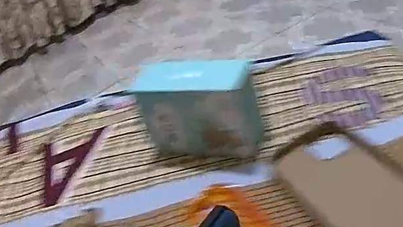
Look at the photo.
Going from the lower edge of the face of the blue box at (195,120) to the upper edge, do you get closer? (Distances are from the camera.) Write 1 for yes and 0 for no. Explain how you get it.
Normal (right, down, forward): (-0.39, 0.57, -0.72)
Result: 1
